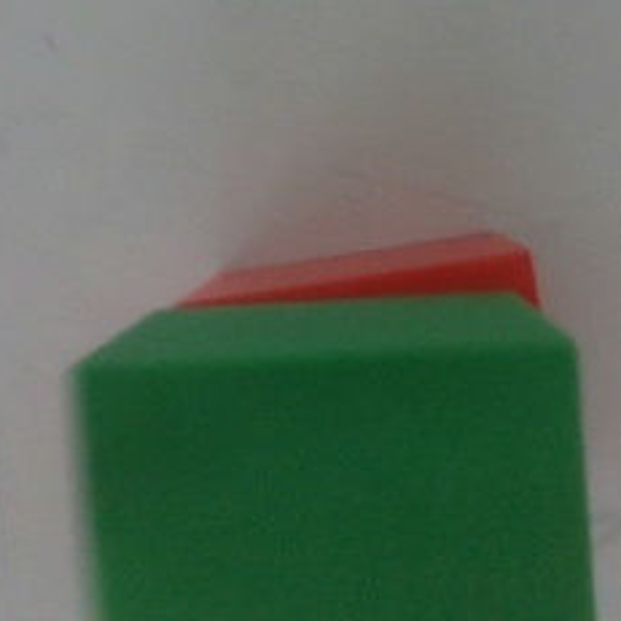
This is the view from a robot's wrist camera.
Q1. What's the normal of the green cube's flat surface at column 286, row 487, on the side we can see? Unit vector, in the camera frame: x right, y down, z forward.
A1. (-0.05, 0.09, -0.99)

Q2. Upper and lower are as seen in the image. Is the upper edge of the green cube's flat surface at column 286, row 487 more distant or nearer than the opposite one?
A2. Nearer.

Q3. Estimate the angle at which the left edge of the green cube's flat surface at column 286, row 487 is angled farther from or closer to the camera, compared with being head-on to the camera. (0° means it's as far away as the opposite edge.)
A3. 4° farther from the camera.

